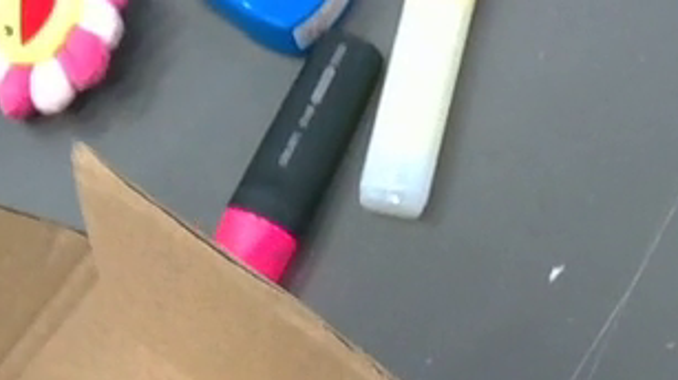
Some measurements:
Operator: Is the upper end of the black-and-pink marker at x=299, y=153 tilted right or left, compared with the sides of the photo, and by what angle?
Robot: 27 deg right
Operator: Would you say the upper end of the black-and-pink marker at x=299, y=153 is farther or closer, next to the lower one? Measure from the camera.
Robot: farther
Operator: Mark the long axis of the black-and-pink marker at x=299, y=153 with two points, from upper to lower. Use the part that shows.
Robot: x=358, y=36 and x=243, y=263
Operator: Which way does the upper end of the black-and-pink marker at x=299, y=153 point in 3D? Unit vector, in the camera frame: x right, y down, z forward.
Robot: [0.45, -0.82, 0.35]
